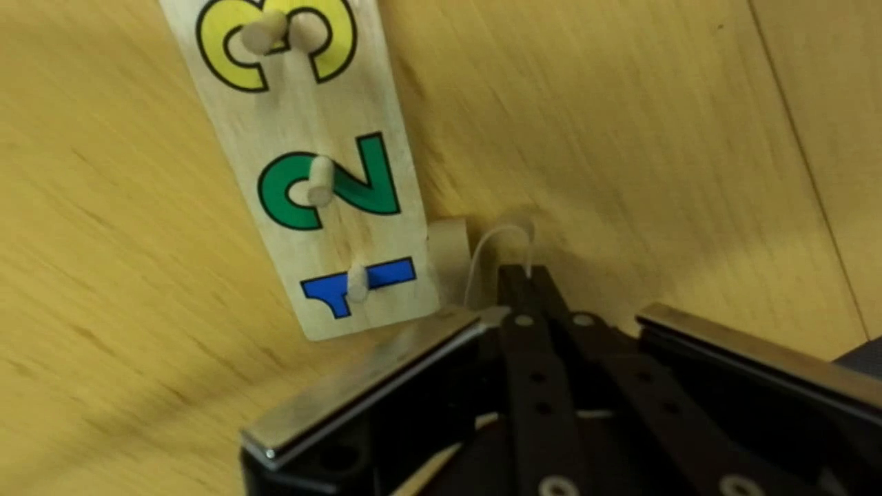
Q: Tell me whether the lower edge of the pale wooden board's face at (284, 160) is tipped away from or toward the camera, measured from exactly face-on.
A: Away from the camera.
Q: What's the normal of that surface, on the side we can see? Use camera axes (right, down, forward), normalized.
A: [0.14, 0.52, -0.84]
